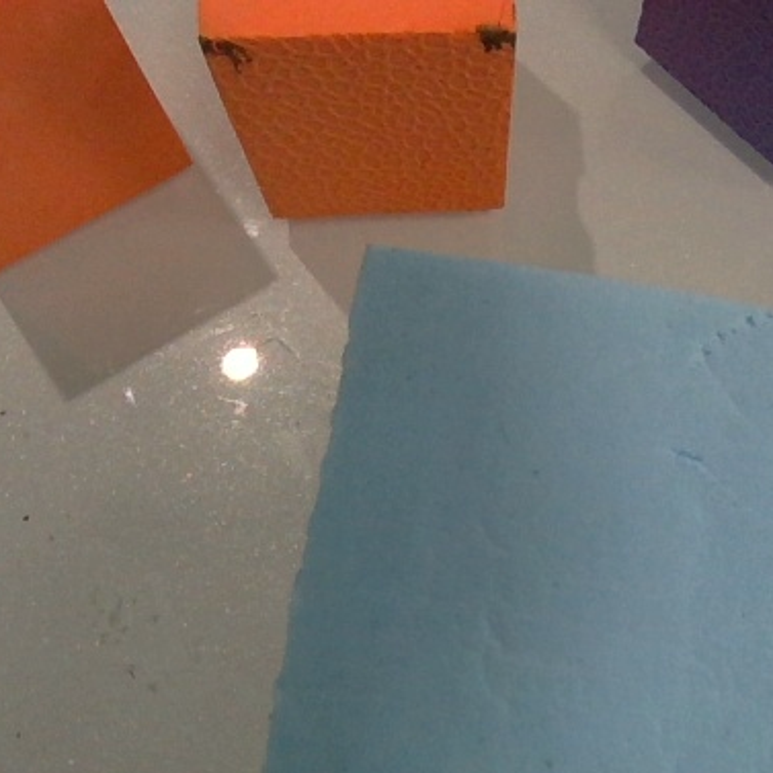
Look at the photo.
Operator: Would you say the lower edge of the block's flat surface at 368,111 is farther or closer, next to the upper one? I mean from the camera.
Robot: Farther
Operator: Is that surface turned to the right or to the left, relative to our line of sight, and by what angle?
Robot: Right by 1°
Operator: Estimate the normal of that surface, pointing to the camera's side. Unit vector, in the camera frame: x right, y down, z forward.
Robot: x=0.04, y=0.94, z=-0.35
